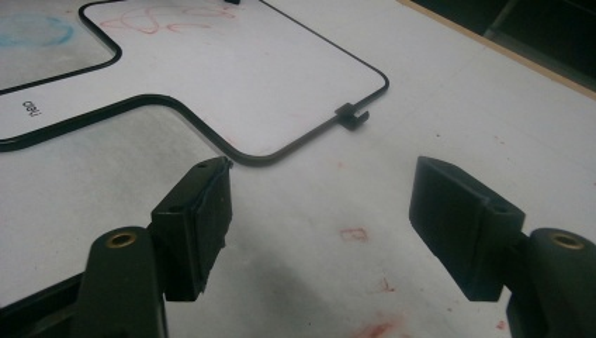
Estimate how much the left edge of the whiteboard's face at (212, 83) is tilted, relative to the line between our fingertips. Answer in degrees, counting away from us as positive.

-12

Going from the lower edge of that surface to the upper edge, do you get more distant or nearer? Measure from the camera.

more distant

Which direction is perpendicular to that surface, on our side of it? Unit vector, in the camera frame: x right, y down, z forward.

(0.21, -0.65, -0.73)

